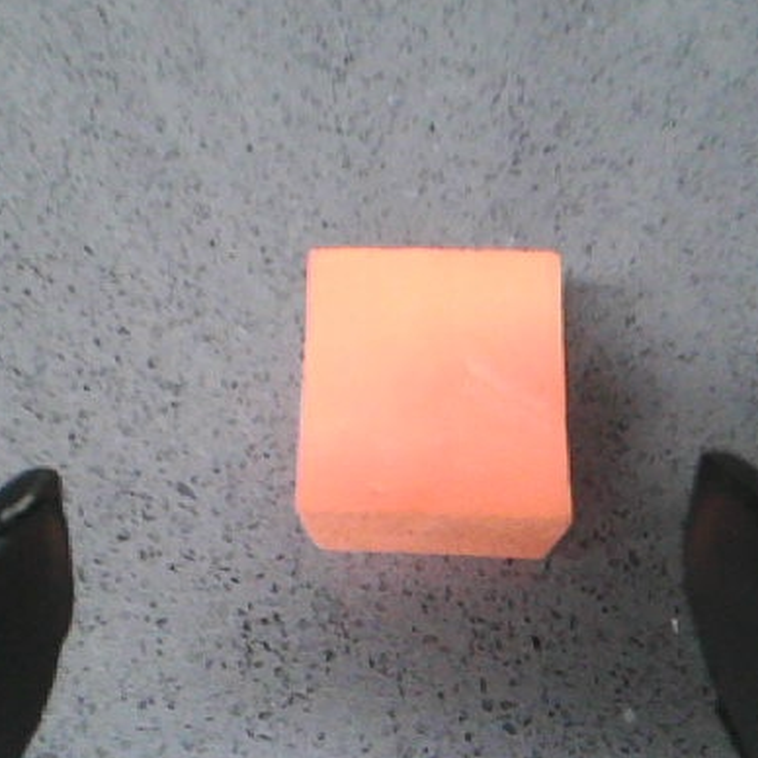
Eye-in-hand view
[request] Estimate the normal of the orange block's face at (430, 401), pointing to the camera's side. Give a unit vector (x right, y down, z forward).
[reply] x=-0.03, y=-0.32, z=-0.95
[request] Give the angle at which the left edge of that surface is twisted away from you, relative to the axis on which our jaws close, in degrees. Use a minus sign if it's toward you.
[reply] 1
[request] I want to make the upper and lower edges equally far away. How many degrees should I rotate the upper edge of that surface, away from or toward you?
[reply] turn it toward me by 18°
